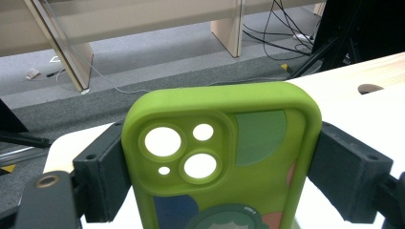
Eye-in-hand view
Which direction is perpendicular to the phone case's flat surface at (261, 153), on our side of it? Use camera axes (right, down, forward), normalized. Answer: [0.12, 0.46, -0.88]
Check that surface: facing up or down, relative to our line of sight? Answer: down
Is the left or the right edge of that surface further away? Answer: right
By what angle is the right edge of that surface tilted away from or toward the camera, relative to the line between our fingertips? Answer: away by 7°
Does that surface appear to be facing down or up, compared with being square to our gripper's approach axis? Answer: down
